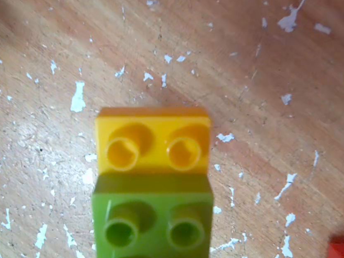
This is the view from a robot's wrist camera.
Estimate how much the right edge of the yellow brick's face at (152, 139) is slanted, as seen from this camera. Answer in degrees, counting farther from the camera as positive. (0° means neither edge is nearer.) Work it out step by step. Normal (right, down, forward): (0.07, 0.20, -0.98)
Result: 0
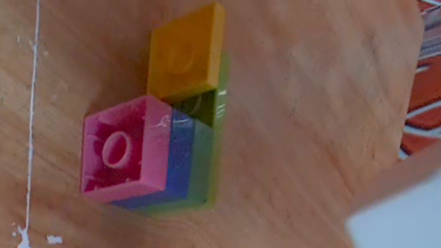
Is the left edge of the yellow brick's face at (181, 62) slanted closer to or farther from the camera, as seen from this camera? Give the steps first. Normal (right, down, forward): (-0.37, -0.28, -0.88)
Result: farther
